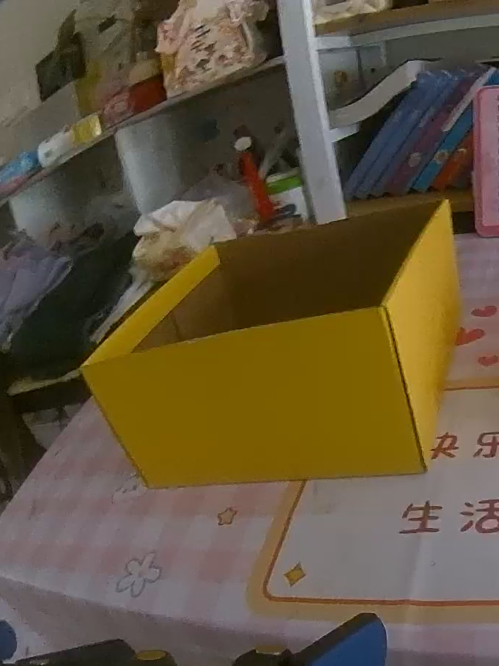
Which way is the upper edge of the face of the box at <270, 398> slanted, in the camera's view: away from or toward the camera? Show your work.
Normal (right, down, forward): x=-0.39, y=0.50, z=-0.77
Result: Toward.
